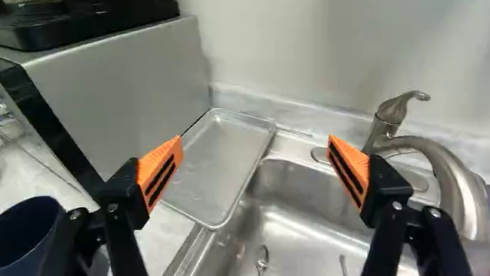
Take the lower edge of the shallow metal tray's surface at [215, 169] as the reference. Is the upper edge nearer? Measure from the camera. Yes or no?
No.

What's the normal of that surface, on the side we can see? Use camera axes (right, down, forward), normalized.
(-0.05, -0.73, -0.68)

